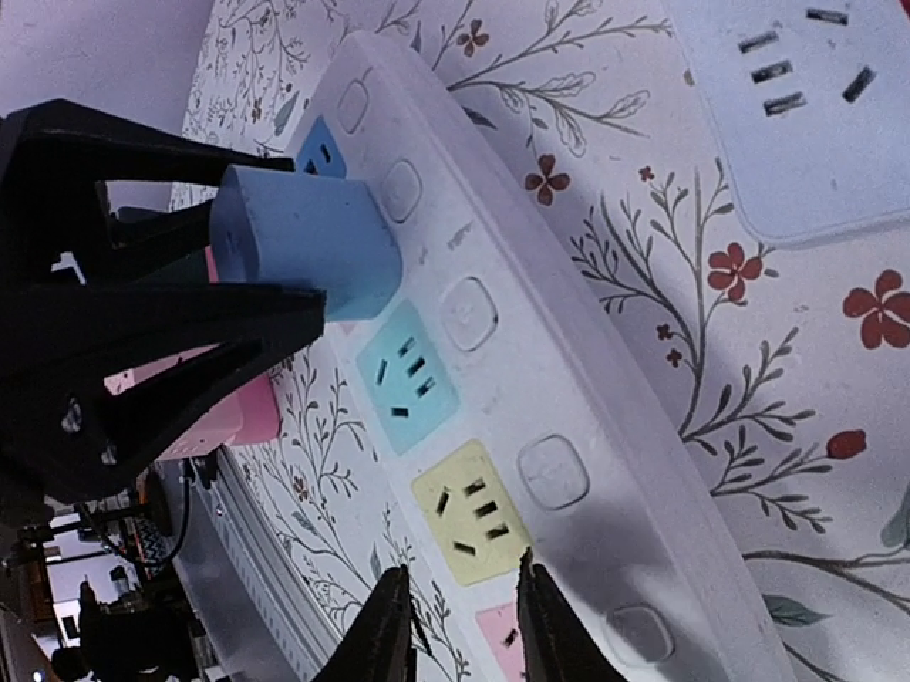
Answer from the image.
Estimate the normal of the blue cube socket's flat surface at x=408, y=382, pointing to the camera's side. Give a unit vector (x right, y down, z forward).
x=-0.70, y=0.08, z=-0.71
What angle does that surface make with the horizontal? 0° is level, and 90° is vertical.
0°
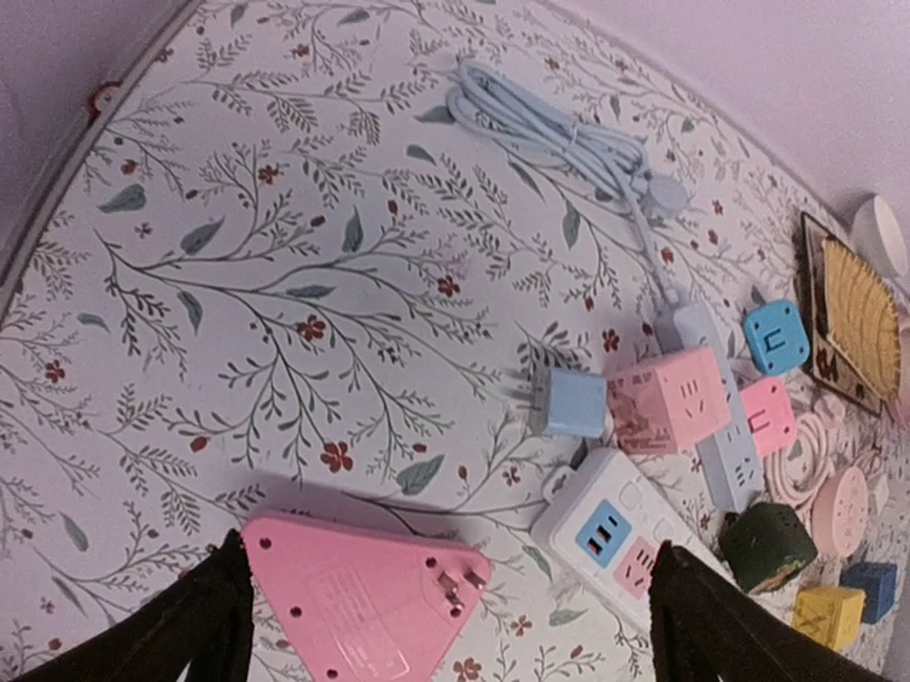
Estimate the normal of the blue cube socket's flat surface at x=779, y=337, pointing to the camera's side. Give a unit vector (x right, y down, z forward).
x=-0.32, y=0.05, z=-0.95
